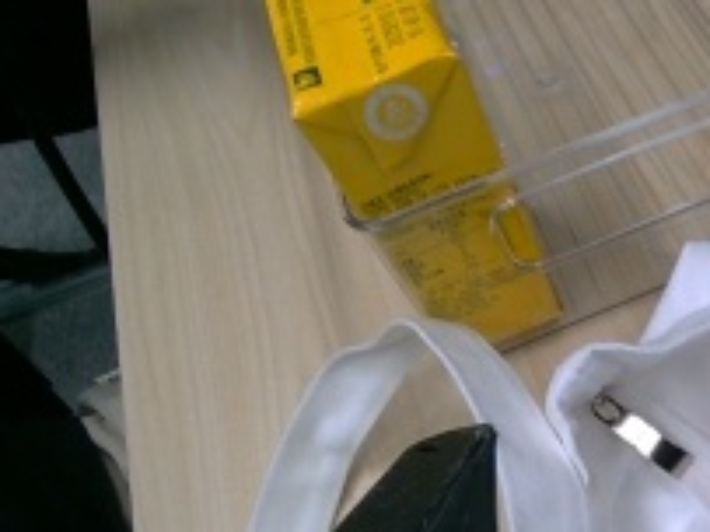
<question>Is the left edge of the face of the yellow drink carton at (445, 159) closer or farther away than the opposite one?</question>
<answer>Closer.</answer>
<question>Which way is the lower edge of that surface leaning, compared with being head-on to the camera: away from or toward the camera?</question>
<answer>Away from the camera.</answer>
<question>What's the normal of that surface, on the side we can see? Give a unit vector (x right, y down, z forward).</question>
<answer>x=0.16, y=0.66, z=-0.73</answer>
